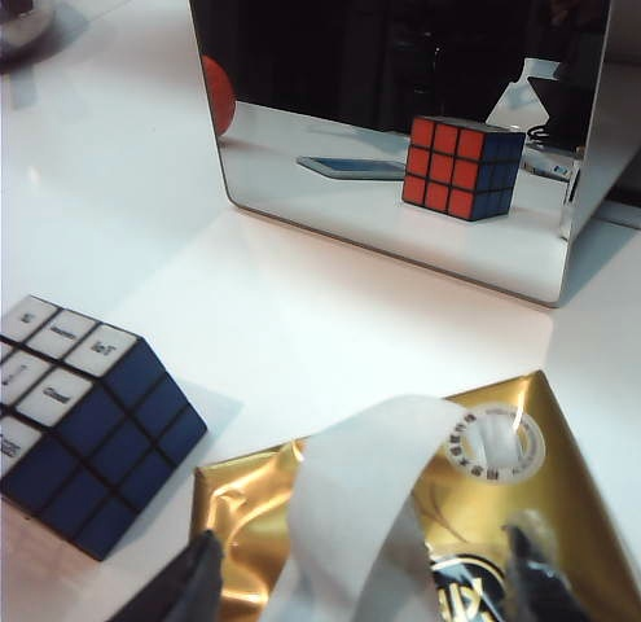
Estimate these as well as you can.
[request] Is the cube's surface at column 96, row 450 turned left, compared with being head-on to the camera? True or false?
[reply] false
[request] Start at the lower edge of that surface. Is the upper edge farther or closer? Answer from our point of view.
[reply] closer
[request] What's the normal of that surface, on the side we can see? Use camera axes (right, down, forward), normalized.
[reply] x=0.82, y=0.25, z=-0.52
